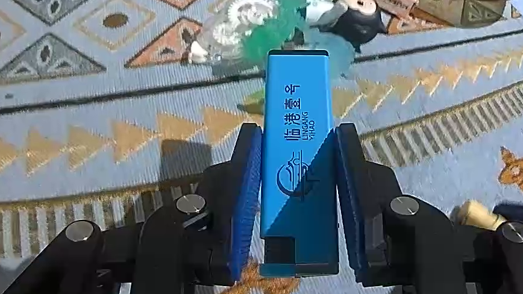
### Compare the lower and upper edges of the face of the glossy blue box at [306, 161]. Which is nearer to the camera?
the lower edge

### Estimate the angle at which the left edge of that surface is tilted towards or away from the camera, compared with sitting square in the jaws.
2° towards the camera

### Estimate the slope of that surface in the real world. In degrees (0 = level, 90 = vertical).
12°

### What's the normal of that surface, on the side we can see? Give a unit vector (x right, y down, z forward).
x=-0.03, y=-0.39, z=-0.92

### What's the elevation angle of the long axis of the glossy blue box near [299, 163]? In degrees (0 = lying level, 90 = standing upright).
7°

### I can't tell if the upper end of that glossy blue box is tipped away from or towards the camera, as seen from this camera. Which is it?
away from the camera

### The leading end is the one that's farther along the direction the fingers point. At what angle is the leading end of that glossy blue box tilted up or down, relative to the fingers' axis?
36° up

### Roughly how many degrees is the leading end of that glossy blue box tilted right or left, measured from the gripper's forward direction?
1° right

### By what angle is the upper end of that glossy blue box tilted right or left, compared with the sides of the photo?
0°

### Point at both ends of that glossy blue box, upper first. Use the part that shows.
[299, 50] and [298, 276]

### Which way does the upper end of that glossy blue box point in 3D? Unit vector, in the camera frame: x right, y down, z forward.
x=0.05, y=-0.93, z=0.37

